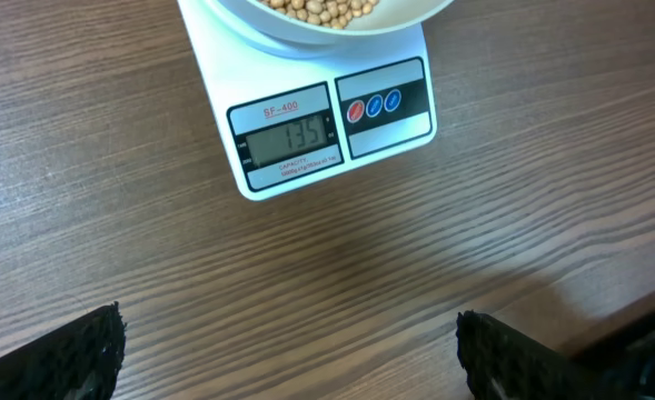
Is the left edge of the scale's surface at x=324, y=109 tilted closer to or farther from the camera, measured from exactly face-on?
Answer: Closer to the camera
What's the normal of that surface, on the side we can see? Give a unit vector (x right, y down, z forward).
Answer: (0.37, 0.21, -0.91)
